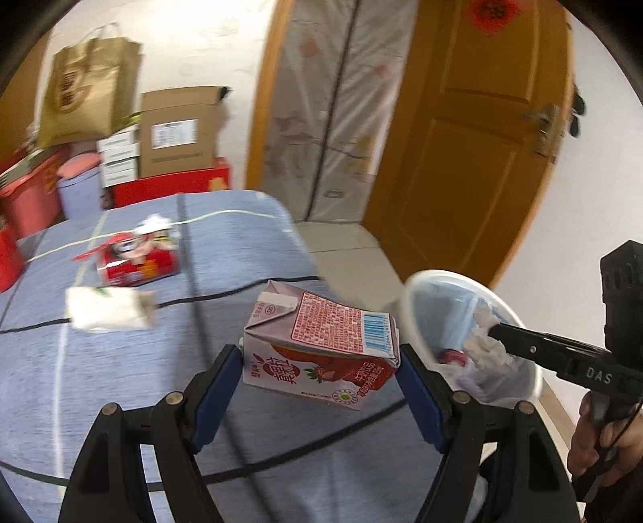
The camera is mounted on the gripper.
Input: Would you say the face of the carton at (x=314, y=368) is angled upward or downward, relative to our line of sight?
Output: Downward
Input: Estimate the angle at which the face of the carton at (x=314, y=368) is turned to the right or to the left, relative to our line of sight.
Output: 7 degrees to the left
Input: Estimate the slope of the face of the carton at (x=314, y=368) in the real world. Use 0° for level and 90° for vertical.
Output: 85 degrees
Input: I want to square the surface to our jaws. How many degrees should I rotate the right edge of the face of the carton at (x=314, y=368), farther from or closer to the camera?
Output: Turn it 3 degrees farther from the camera
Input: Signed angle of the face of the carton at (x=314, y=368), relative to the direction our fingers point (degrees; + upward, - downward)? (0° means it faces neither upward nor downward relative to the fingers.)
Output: -18
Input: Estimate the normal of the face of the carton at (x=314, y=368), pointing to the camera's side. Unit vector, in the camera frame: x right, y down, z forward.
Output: (-0.04, 0.49, -0.87)
